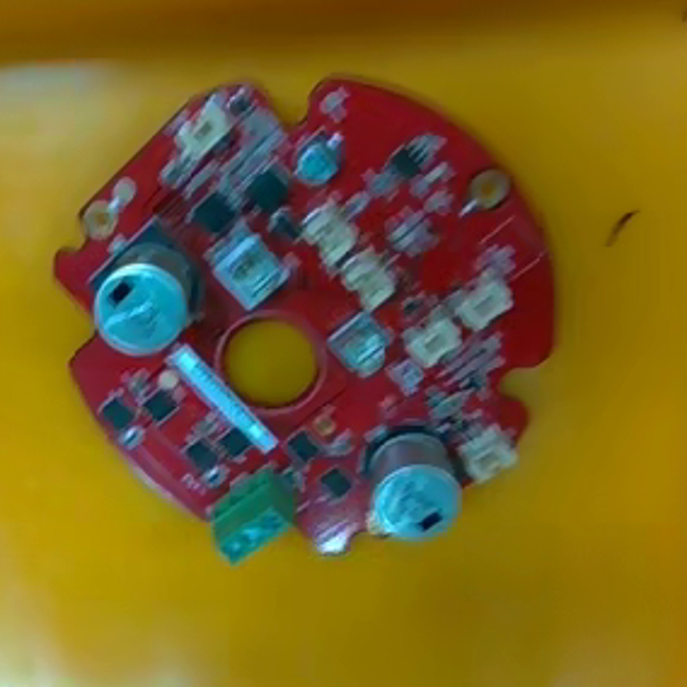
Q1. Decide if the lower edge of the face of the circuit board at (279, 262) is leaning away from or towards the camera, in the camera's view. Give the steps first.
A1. Normal (right, down, forward): x=0.02, y=0.35, z=-0.94
Result: away

